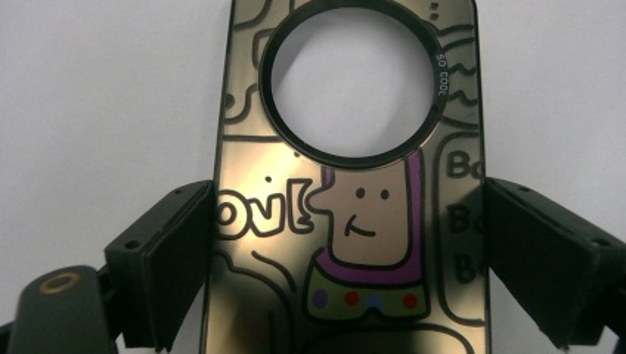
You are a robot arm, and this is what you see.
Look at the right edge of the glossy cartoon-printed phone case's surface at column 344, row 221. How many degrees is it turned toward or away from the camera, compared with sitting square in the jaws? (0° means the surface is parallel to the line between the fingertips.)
toward by 1°
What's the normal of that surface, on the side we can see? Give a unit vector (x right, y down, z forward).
(-0.02, -0.14, -0.99)
